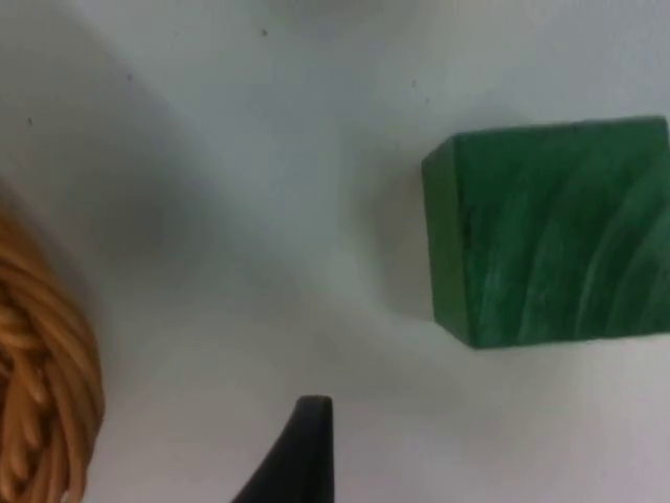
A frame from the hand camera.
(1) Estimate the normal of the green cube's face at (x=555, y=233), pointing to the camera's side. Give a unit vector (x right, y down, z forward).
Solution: x=0.01, y=0.03, z=-1.00
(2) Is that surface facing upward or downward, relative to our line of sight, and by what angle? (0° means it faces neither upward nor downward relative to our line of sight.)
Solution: 0 deg.
